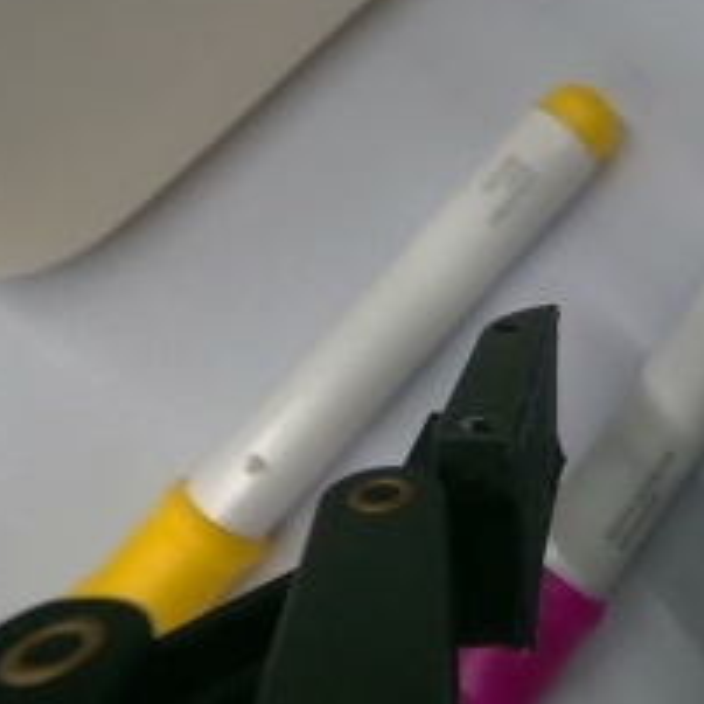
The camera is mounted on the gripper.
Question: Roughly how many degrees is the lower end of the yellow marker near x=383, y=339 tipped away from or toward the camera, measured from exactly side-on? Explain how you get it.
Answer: Ends: lower x=125, y=632; upper x=599, y=94
Axis, upper to lower (right, down, forward): (-0.64, 0.76, 0.08)
Result: 3 degrees away from the camera

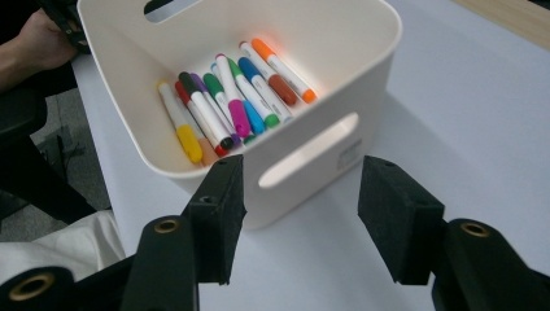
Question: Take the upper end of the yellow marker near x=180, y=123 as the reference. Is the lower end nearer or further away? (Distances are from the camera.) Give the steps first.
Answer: Ends: lower x=199, y=162; upper x=161, y=81
Axis, upper to lower (right, down, forward): (0.48, 0.72, -0.50)
Result: Nearer

